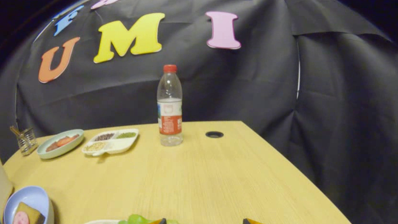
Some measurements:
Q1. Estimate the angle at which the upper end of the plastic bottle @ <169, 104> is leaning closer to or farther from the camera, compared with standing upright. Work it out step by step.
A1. Ends: upper <169, 64>; lower <172, 145>
Axis, lower to upper (right, down, forward): (-0.01, -0.99, -0.11)
Up: (-0.01, -0.98, -0.21)
Result: 6° farther from the camera

